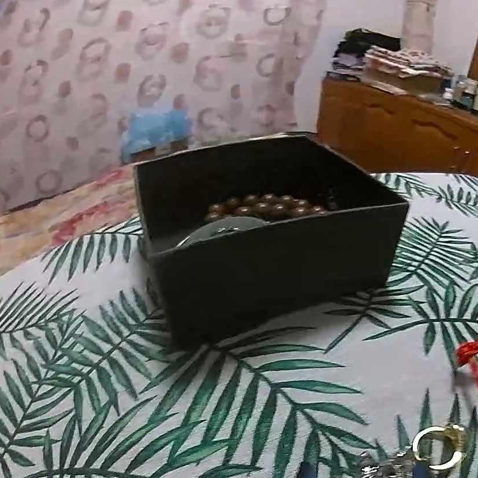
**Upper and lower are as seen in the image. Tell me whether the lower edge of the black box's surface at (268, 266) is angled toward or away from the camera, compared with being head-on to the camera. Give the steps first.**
Normal (right, down, forward): [0.32, 0.50, -0.81]
Result: Away.

